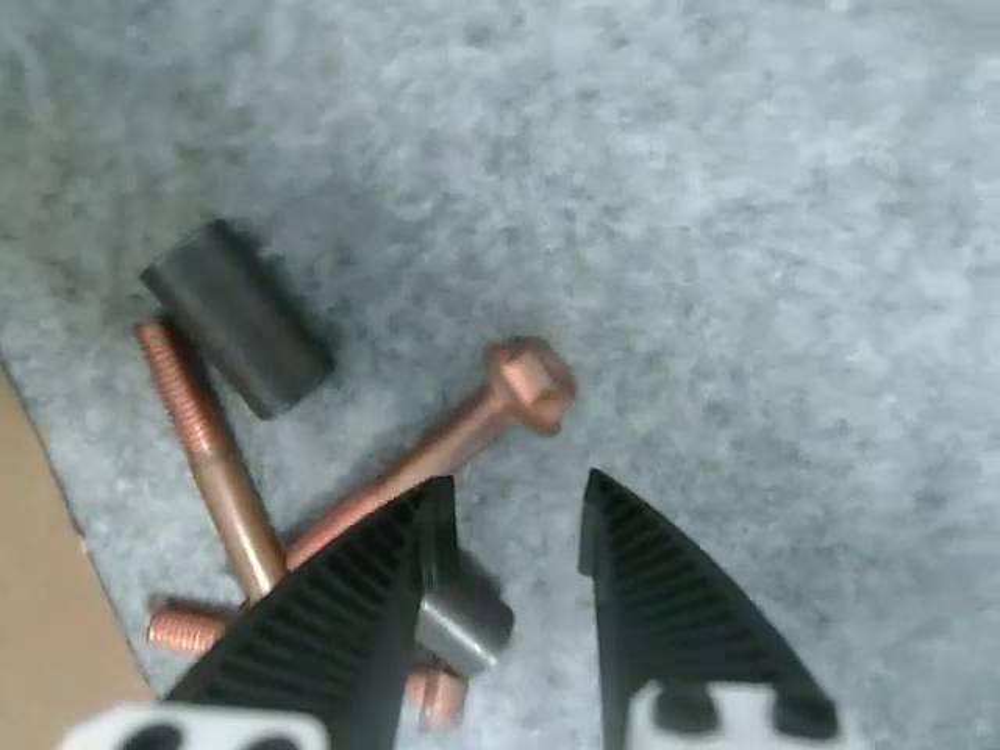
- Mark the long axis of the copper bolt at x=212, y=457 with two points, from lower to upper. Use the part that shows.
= x=271, y=592 and x=152, y=320
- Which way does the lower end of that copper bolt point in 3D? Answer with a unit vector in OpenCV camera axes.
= x=0.28, y=0.92, z=0.28
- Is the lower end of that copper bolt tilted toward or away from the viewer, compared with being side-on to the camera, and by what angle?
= 15 deg away
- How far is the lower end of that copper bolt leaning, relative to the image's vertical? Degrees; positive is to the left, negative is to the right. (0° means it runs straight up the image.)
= -24
